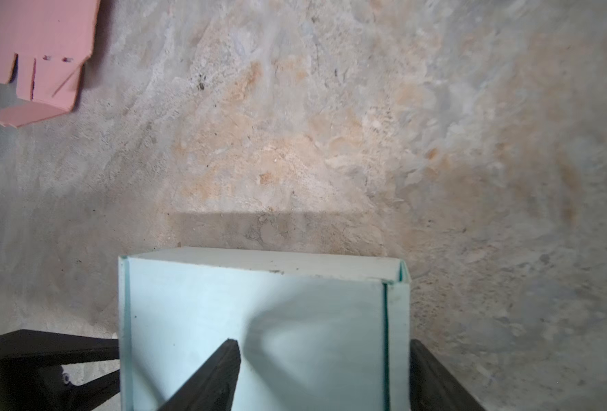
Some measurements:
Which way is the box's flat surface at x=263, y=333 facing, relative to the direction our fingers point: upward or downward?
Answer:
Up.
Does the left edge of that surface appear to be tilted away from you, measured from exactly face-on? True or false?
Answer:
True.
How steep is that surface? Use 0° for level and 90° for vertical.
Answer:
1°.
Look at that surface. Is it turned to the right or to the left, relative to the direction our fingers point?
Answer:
Left.
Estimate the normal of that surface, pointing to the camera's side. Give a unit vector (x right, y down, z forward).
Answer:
x=-0.44, y=-0.06, z=-0.89
